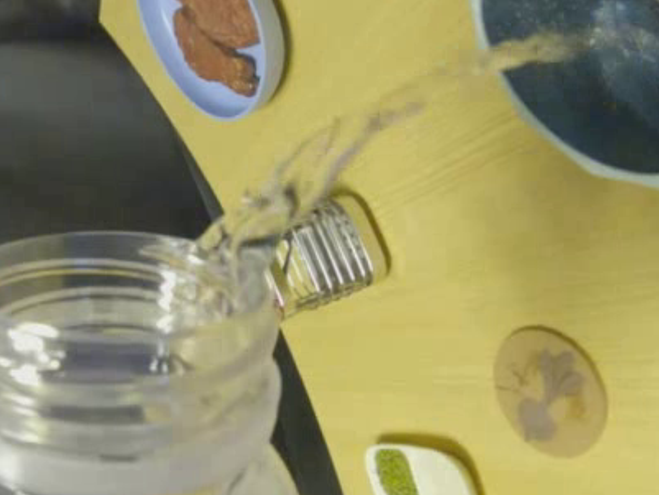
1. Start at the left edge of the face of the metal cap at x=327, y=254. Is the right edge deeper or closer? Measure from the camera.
closer
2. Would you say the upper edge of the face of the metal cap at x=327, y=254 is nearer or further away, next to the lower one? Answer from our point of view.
nearer
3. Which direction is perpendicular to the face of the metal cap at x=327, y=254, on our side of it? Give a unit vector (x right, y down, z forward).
[-0.14, 0.16, -0.98]
